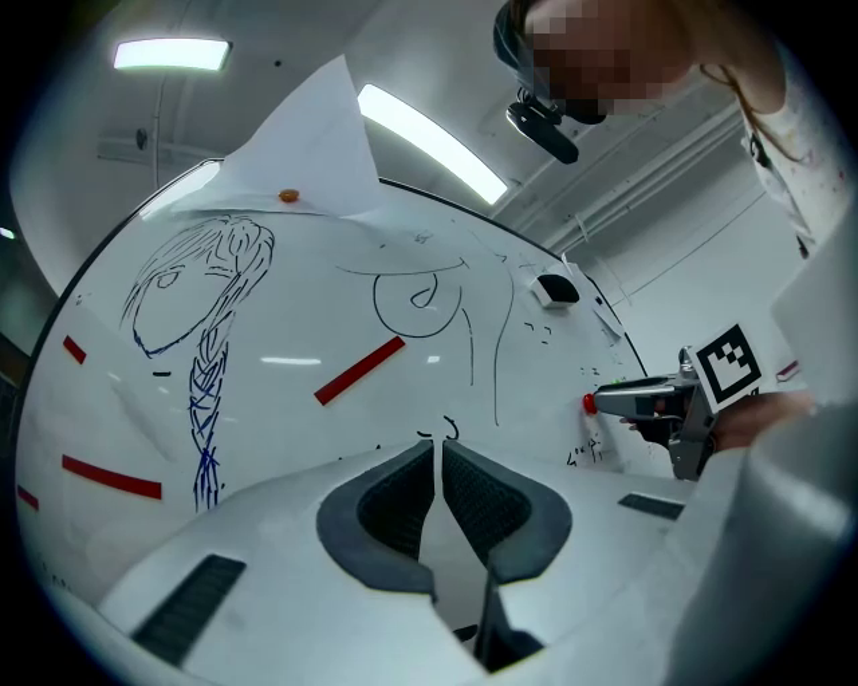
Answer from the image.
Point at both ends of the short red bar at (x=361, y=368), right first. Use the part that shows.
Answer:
(x=401, y=339) and (x=319, y=400)
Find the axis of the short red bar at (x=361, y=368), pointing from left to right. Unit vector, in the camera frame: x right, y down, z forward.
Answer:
x=0.60, y=-0.51, z=0.62
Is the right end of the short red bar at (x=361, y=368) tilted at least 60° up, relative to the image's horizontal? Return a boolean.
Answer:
False
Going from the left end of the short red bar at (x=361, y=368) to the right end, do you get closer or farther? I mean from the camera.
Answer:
Farther
